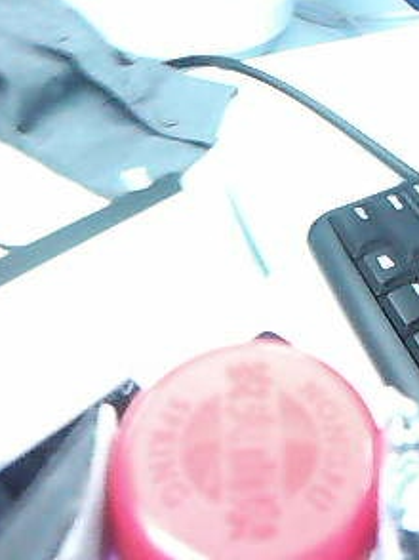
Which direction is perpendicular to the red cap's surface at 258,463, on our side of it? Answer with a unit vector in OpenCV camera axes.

(-0.01, -0.71, -0.71)

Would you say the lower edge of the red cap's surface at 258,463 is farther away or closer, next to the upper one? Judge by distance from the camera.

closer

